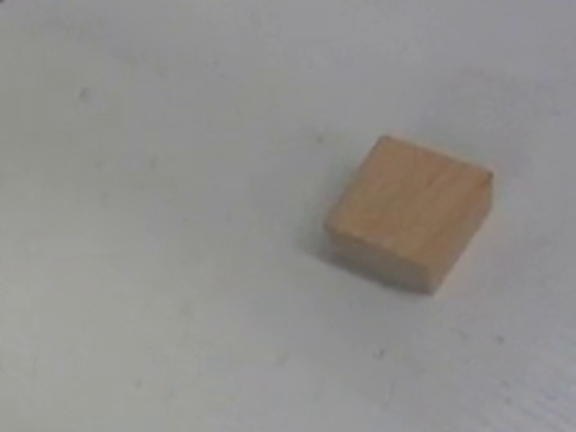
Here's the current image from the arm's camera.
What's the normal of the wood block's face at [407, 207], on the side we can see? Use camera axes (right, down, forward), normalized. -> x=-0.15, y=-0.30, z=-0.94
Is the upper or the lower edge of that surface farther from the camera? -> The upper edge
